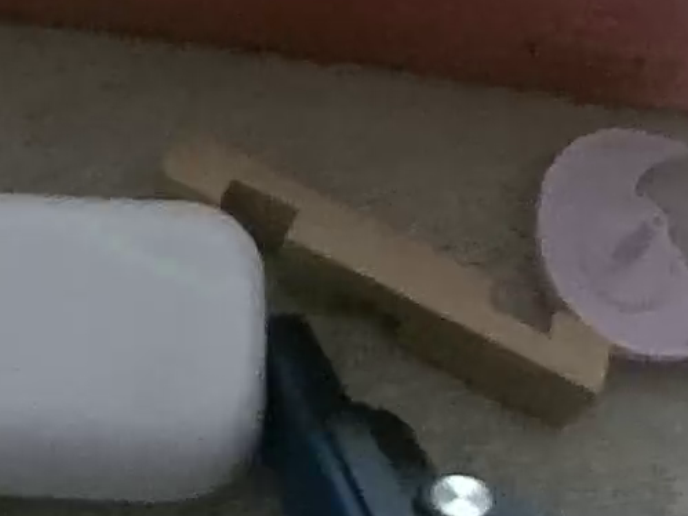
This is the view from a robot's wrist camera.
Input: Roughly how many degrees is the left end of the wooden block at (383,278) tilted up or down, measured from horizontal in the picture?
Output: up by 32°
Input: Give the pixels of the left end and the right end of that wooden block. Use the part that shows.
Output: (170,147) and (591,409)
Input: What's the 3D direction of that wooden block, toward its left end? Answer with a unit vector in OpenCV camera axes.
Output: x=-0.85, y=-0.52, z=0.03
